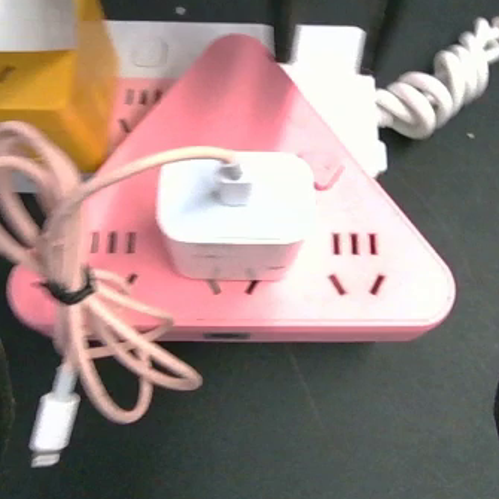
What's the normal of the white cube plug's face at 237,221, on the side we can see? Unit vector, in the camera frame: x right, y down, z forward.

(0.02, -0.28, -0.96)

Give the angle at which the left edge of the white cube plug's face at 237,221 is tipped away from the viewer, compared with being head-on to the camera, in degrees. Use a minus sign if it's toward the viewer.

0

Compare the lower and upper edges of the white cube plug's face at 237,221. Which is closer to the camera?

lower

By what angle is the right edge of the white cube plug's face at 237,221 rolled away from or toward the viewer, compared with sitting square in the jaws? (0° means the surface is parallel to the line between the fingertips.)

away by 2 deg

